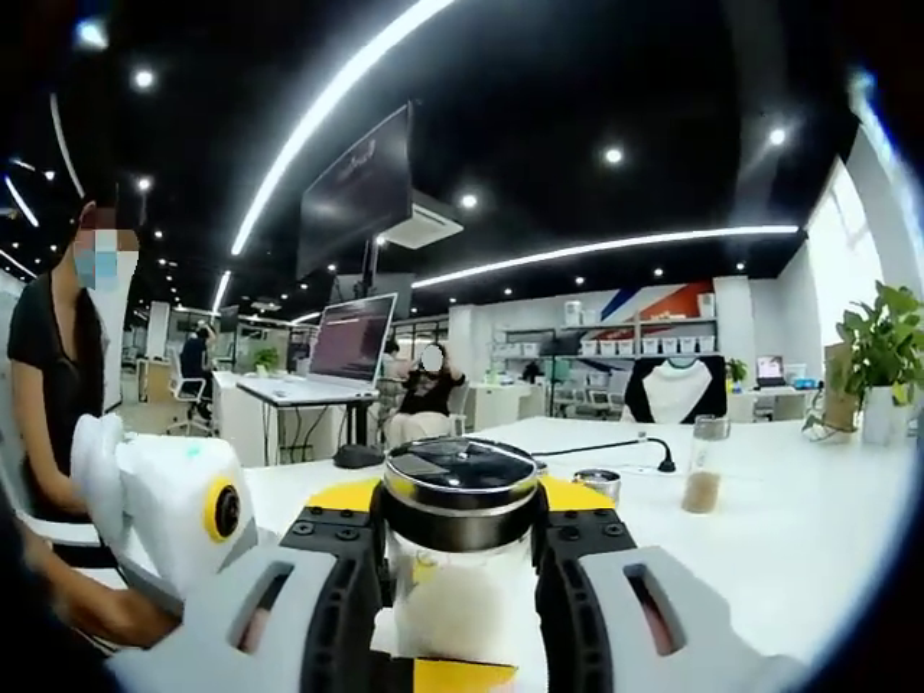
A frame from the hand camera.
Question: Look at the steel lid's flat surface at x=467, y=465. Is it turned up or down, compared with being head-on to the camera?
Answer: Up.

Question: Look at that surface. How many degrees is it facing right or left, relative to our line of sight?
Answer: 5° right.

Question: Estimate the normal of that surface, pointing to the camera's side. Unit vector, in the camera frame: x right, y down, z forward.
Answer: (0.03, -1.00, -0.06)

